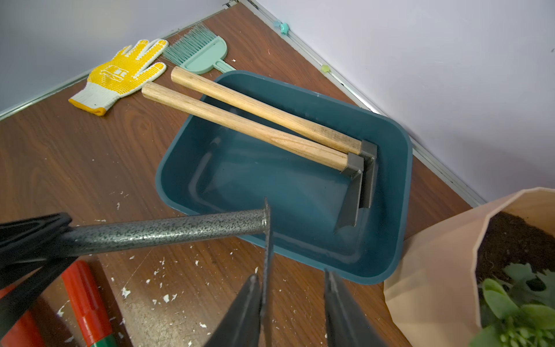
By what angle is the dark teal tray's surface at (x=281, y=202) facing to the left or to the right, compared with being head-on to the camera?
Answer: to the right by 1°
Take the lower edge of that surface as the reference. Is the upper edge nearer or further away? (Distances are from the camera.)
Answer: further away
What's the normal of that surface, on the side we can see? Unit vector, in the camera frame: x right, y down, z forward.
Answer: (0.00, -0.41, -0.91)
